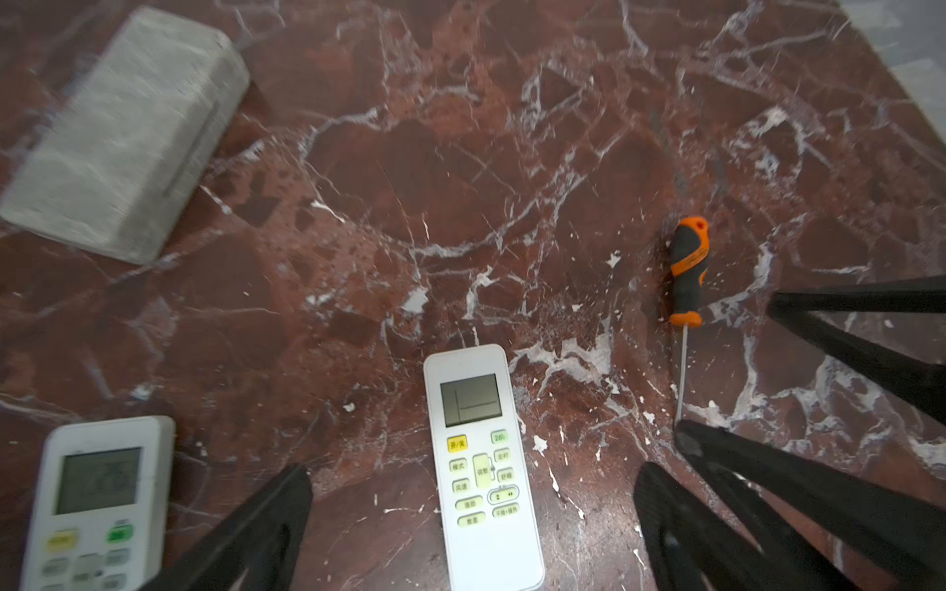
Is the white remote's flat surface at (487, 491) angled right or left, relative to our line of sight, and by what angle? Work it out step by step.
Normal (right, down, forward): [0.12, -0.27, -0.96]
Result: right by 9 degrees
